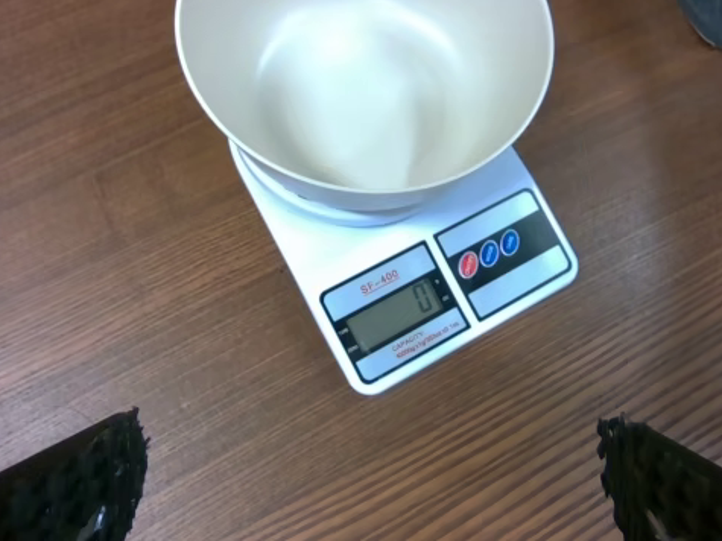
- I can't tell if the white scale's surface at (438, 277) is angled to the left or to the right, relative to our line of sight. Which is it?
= To the right
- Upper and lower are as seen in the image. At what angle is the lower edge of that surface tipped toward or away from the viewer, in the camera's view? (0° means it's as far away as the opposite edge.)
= 8 degrees toward the viewer
